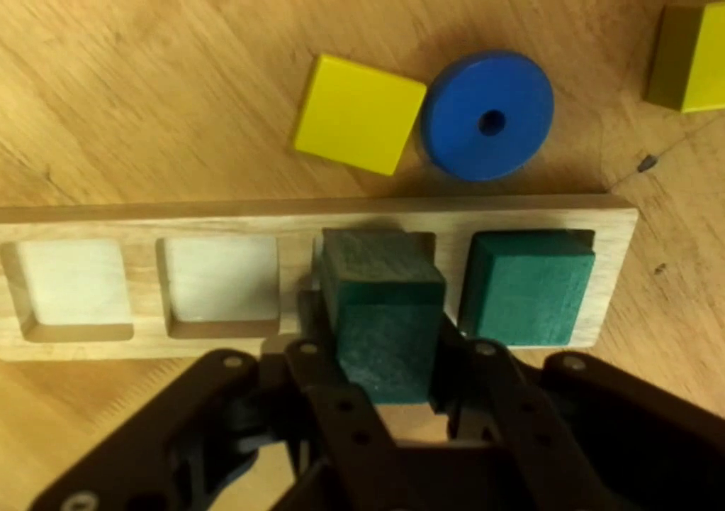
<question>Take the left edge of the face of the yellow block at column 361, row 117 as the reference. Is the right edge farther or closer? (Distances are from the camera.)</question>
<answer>Farther.</answer>
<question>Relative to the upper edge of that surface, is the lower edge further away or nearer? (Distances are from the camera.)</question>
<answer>Further away.</answer>
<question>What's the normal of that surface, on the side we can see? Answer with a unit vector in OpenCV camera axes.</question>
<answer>(0.14, 0.44, -0.89)</answer>
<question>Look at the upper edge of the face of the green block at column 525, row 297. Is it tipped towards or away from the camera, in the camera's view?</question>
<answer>Towards.</answer>
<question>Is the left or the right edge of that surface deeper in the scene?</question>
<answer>Right.</answer>
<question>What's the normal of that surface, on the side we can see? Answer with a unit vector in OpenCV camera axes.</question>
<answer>(0.16, 0.43, -0.89)</answer>
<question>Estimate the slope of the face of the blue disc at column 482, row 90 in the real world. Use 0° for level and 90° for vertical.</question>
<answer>1°.</answer>
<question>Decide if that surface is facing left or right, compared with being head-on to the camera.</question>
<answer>Right.</answer>
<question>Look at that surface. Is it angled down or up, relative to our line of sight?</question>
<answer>Down.</answer>
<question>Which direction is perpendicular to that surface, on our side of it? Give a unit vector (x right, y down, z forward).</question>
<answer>(0.15, 0.45, -0.88)</answer>
